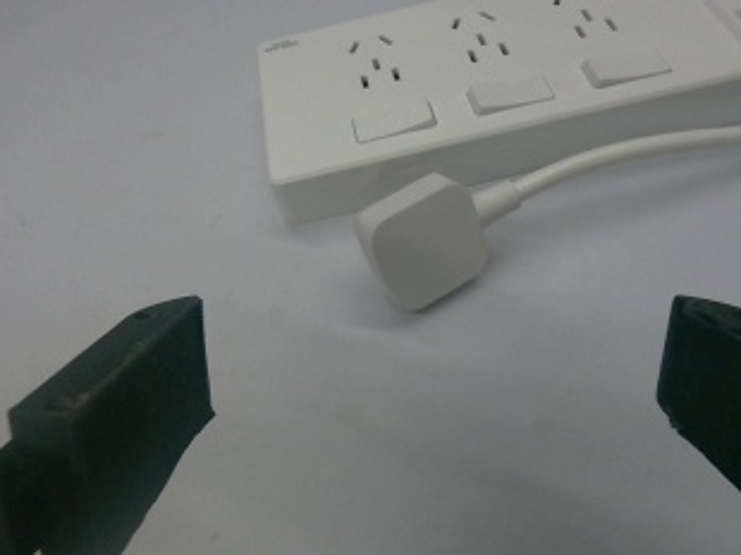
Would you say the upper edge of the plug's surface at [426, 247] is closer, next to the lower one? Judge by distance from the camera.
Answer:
Yes
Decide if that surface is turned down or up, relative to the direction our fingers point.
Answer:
Down
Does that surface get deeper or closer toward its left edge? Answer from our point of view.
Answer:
Closer
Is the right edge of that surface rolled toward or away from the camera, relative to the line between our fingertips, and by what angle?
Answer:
20° away from the camera
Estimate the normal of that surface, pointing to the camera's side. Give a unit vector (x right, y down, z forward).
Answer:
x=0.32, y=0.41, z=-0.85
